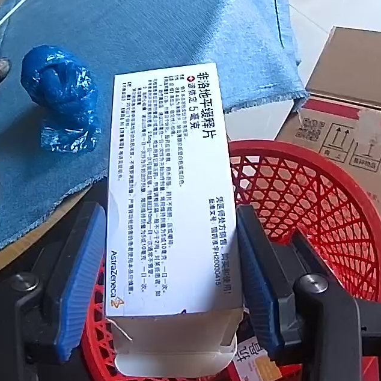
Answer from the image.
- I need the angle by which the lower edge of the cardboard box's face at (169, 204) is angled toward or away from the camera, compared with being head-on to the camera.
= 22° toward the camera
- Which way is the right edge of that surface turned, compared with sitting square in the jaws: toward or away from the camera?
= Toward the camera
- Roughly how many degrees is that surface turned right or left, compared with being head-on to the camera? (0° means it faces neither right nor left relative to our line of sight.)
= 13° left
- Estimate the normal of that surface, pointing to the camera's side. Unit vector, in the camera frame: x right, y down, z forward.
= (-0.15, -0.41, -0.90)
